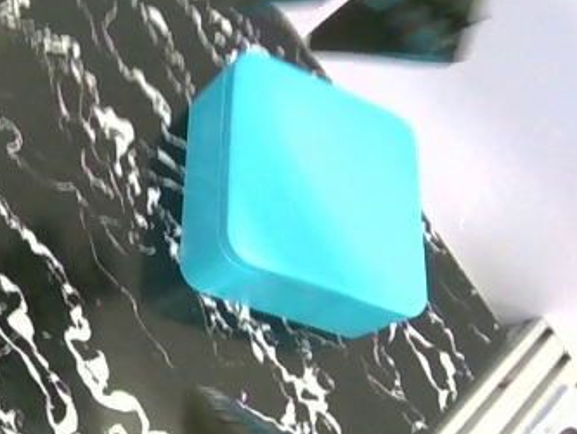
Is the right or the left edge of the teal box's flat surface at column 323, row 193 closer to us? The left edge
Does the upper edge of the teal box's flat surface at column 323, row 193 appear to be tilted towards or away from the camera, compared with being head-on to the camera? Away from the camera
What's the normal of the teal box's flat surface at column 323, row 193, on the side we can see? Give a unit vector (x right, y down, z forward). [0.61, -0.39, -0.68]
